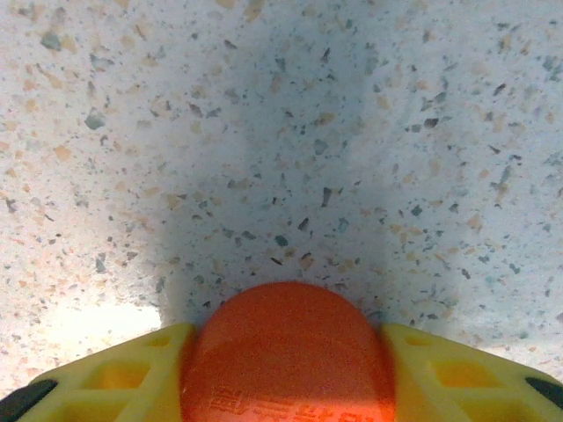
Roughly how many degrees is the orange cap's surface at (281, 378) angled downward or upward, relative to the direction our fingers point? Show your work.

Normal (right, down, forward): x=-0.01, y=0.22, z=-0.97
Fingers: x=0.01, y=-0.43, z=0.90
Result: 13° up

